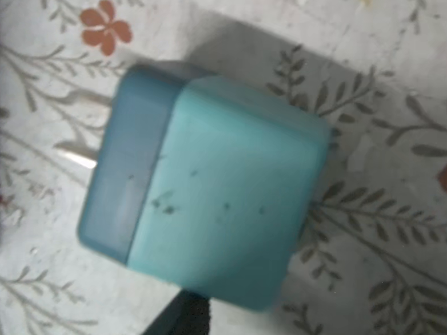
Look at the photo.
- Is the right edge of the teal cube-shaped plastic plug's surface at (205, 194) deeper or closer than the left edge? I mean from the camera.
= closer
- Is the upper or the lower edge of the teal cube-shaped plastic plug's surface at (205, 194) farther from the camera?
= lower
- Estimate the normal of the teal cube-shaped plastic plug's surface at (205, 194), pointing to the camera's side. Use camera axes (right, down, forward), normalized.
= x=-0.28, y=0.26, z=-0.92
